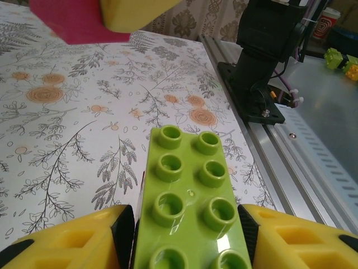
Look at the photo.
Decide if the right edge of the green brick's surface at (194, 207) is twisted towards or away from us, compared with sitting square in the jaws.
Away.
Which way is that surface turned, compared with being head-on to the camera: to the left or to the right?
Right.
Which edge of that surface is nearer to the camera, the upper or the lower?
Lower.
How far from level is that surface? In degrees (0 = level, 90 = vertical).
3 deg.
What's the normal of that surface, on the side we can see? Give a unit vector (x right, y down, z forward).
[0.23, -0.72, -0.66]
